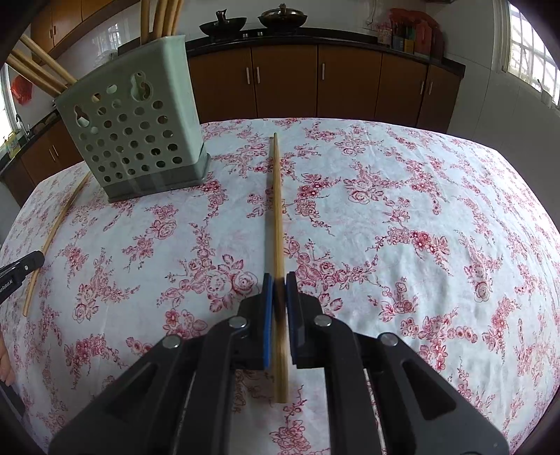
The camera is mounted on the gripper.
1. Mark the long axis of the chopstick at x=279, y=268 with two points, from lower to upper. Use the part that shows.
x=282, y=403 and x=276, y=132
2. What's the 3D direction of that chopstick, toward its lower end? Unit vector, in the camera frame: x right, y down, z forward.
[0.02, 0.78, -0.63]
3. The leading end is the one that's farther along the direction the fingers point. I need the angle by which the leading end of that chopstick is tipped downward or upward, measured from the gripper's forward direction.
36 deg up
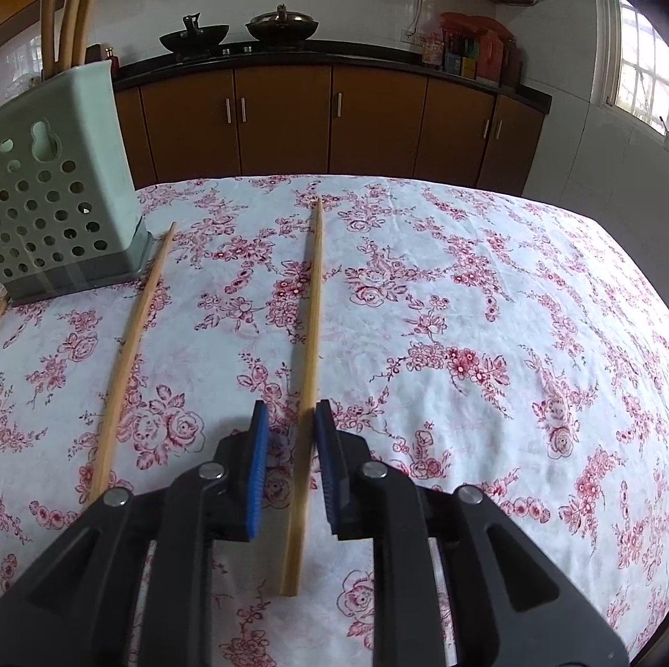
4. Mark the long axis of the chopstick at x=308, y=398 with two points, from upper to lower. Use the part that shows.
x=320, y=197 and x=290, y=596
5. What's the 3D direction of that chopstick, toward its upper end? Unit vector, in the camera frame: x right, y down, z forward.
[0.01, -0.76, 0.65]
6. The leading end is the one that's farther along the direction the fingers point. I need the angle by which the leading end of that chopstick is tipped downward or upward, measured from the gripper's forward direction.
36 deg up
